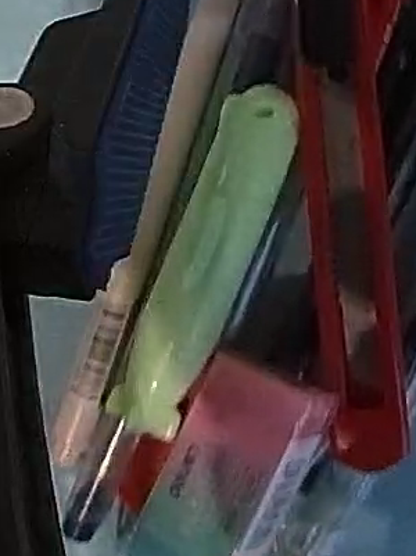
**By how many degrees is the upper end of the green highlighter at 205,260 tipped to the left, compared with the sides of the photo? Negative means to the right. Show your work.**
Ends: upper 275,86; lower 133,430
Result: -22

